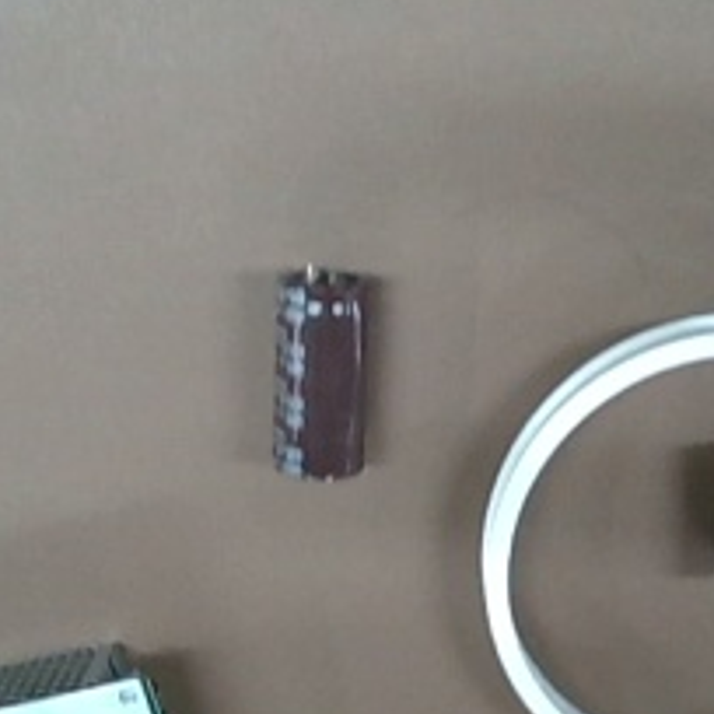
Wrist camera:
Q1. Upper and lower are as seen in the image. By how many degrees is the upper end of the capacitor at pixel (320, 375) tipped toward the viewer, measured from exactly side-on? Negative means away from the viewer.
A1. 10

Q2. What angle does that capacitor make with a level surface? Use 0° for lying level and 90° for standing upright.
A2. 2°

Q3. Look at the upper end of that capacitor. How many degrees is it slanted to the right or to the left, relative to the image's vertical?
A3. right by 2°

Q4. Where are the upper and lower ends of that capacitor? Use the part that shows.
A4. (323, 268) and (316, 480)

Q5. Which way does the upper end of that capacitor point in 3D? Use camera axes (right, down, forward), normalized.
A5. x=0.04, y=-0.99, z=-0.16

